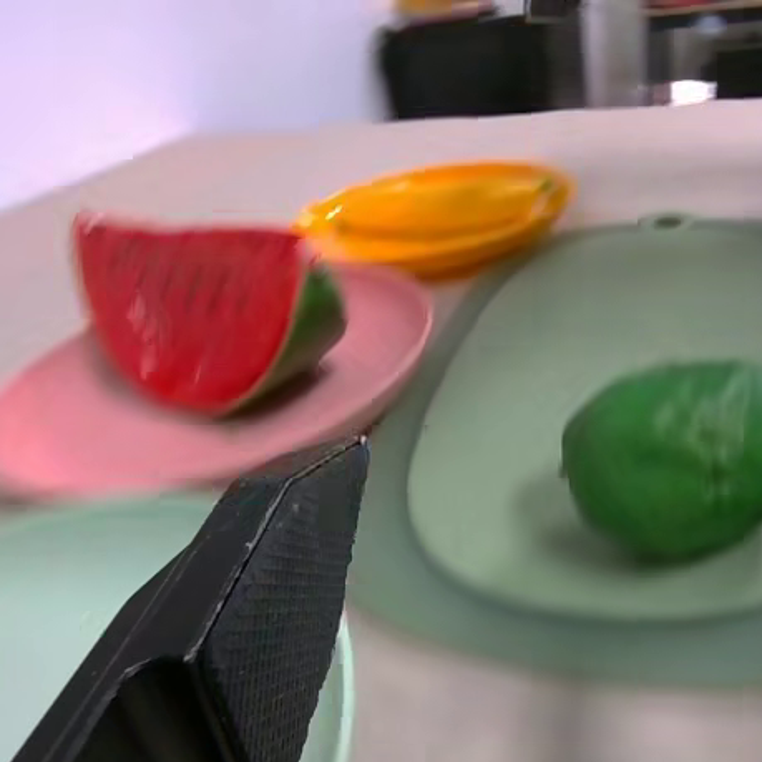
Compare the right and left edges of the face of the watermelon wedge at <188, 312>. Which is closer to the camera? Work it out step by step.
Normal (right, down, forward): x=-0.60, y=0.05, z=-0.80
Result: The right edge
